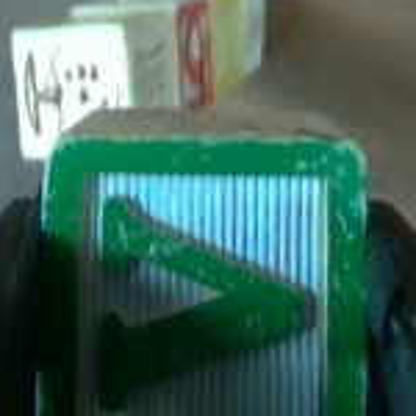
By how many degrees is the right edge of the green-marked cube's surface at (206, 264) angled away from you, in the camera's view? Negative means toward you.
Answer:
-1
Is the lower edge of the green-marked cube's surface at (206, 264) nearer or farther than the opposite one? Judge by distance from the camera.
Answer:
farther
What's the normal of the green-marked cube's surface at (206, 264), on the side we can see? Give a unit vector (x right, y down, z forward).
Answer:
(-0.02, 0.21, -0.98)
